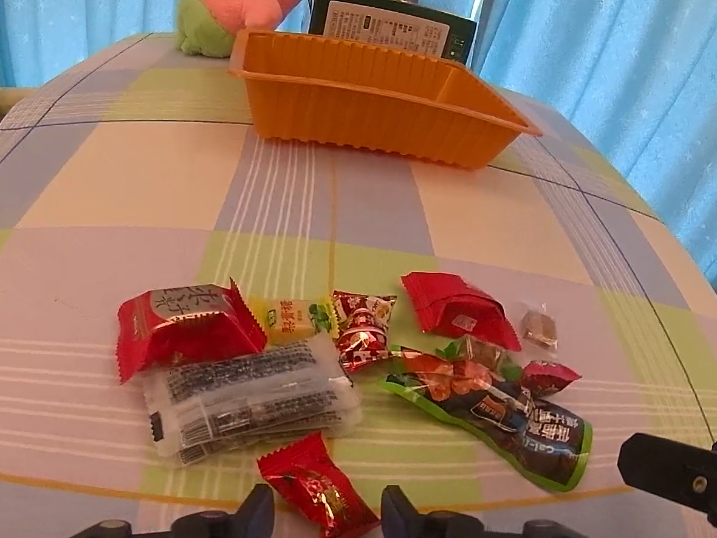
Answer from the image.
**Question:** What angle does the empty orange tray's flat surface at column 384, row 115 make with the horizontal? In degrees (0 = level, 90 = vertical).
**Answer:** 73°.

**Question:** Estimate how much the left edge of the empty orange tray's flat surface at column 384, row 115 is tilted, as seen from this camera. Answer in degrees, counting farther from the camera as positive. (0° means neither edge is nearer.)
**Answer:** -7

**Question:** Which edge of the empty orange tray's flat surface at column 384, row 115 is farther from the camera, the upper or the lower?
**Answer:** Lower.

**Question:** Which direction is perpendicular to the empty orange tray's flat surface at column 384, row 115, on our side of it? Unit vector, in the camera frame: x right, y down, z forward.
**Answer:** (0.05, 0.85, -0.52)

